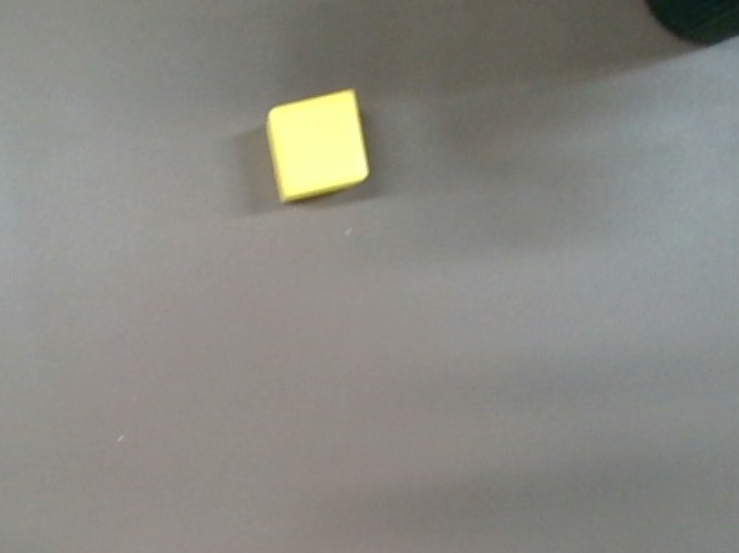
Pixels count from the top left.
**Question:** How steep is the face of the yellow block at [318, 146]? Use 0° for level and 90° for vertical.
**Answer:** 0 deg

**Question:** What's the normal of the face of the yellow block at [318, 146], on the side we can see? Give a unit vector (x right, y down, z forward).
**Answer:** (0.18, 0.03, -0.98)

